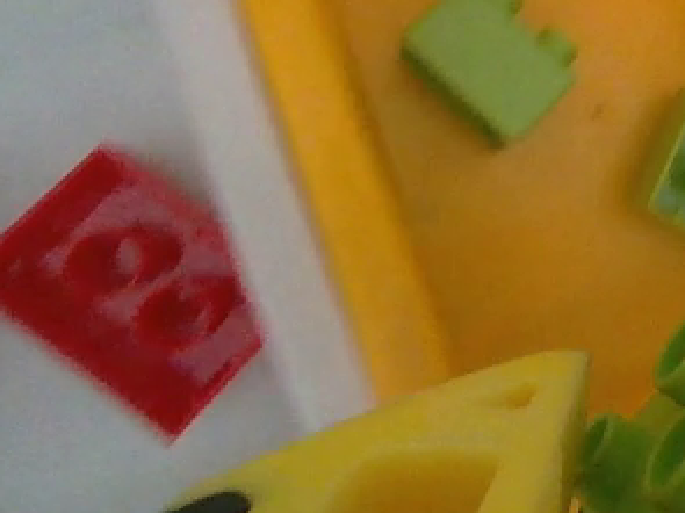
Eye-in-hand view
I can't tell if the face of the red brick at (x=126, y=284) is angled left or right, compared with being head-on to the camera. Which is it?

Left

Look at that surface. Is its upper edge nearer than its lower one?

Yes

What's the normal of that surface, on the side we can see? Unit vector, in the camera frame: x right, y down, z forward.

[-0.11, 0.13, -0.98]

